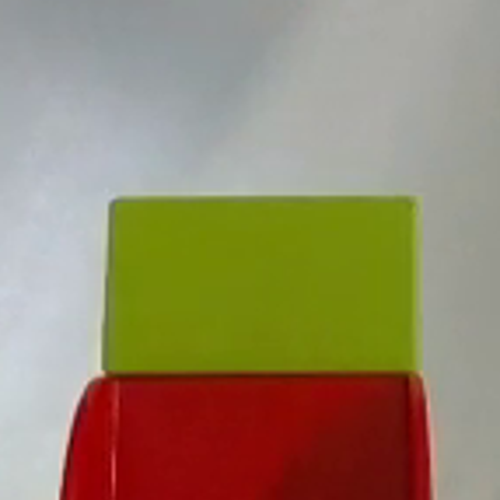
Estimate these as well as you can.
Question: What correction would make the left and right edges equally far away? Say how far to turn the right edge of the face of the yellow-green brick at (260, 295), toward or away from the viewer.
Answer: turn it away from the viewer by 1 deg

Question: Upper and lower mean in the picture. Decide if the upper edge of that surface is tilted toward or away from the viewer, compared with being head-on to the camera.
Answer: away

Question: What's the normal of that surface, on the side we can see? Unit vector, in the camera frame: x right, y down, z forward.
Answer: x=-0.02, y=-0.47, z=-0.88

